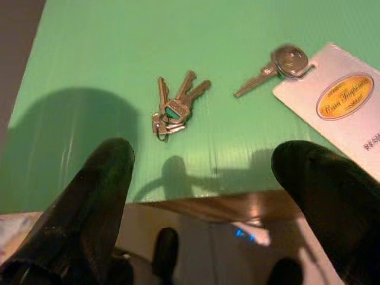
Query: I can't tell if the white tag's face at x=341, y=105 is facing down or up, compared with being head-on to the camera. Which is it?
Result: Up
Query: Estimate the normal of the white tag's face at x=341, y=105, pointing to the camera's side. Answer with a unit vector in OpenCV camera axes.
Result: [-0.33, -0.38, -0.86]
